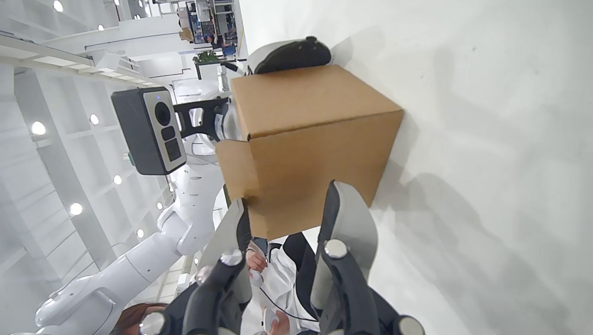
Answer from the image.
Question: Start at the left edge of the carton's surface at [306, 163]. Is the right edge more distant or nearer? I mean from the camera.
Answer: more distant

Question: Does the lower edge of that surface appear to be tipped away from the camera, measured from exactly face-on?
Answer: yes

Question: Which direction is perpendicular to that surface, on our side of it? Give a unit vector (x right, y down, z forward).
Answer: x=0.26, y=0.57, z=-0.78

